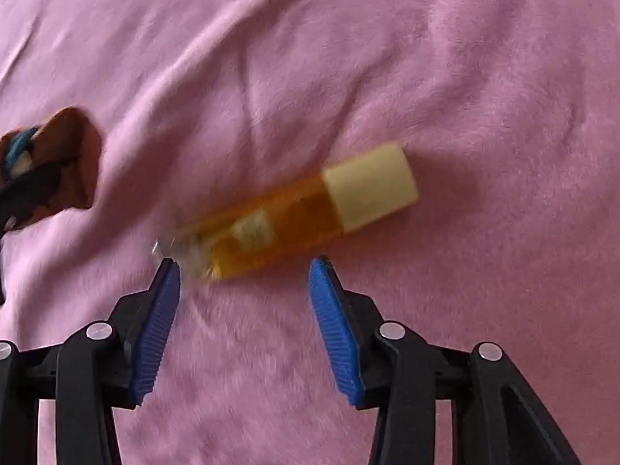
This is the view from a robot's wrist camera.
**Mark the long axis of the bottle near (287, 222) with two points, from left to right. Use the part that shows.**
(160, 270) and (411, 169)

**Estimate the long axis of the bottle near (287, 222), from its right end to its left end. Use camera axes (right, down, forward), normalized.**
x=-0.93, y=0.37, z=0.09

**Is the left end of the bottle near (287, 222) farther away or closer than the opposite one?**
Farther away

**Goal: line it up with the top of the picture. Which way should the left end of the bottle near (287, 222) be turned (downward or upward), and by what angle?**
Turn it 22° upward

